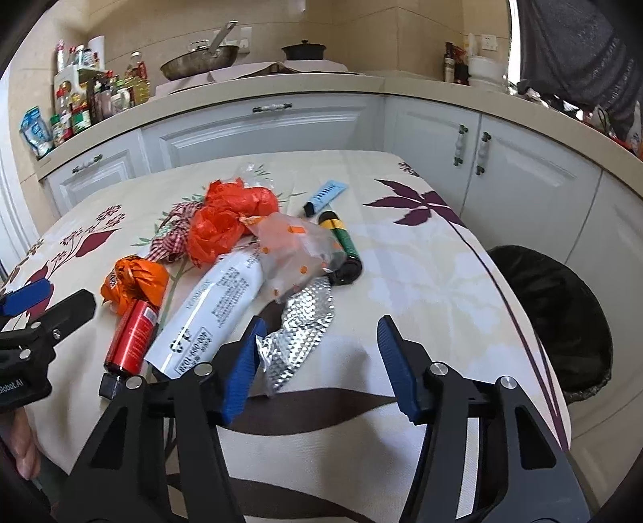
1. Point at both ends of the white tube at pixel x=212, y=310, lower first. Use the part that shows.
x=163, y=376 and x=266, y=247
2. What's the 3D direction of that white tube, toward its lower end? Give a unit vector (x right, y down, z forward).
x=-0.27, y=0.54, z=-0.80
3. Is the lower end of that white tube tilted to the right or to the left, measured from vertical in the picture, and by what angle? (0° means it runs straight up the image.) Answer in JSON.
{"direction": "left", "degrees": 38}
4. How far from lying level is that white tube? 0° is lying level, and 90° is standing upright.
6 degrees
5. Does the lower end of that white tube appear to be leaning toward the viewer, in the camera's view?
yes
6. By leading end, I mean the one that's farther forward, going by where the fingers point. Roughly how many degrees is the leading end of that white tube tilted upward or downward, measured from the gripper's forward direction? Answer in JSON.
{"direction": "up", "degrees": 19}
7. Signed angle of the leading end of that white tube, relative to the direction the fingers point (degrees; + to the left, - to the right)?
-16
